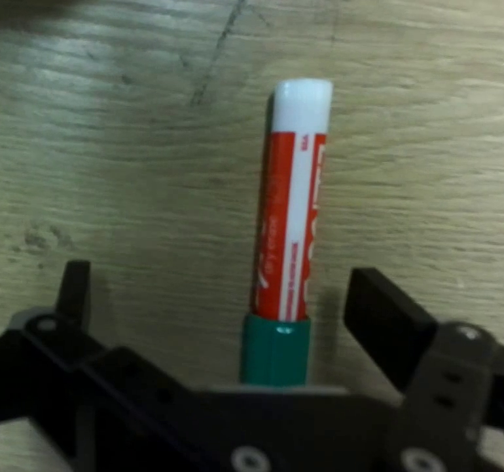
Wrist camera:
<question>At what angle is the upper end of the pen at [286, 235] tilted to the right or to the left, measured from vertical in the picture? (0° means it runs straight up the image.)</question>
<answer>5° right</answer>
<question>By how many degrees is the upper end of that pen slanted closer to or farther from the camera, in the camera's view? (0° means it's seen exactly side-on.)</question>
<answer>2° closer</answer>
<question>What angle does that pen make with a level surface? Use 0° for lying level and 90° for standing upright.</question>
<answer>1°</answer>
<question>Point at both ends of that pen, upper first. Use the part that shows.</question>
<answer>[299, 79] and [273, 388]</answer>
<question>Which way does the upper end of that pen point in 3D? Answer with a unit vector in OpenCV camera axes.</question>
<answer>(0.08, -1.00, -0.04)</answer>
